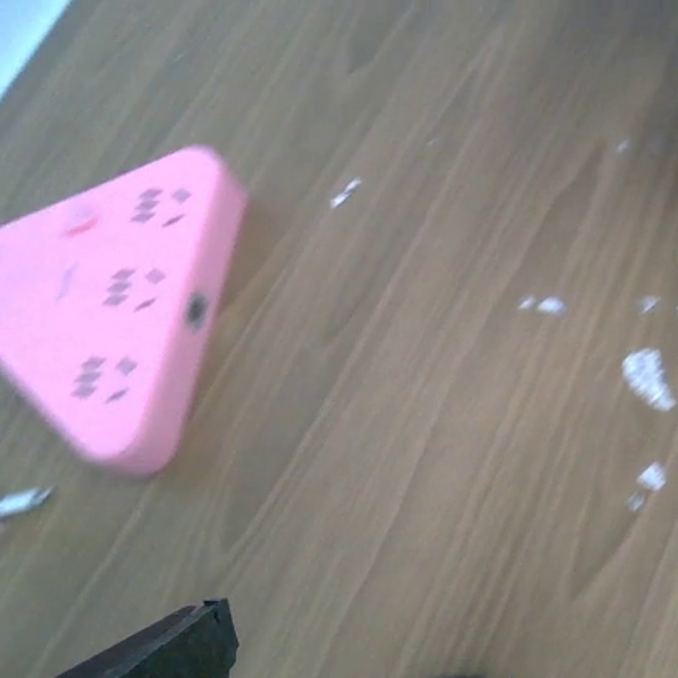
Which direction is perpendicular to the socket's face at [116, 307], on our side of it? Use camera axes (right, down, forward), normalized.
(-0.28, -0.40, -0.87)
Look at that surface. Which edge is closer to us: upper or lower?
the lower edge
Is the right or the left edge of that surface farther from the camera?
the left edge
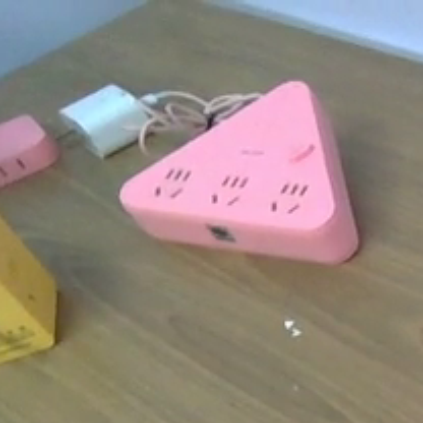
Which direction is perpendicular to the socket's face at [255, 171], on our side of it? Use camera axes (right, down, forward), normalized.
(-0.49, -0.66, -0.57)
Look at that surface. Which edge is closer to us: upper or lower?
the lower edge
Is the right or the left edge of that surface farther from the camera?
the left edge
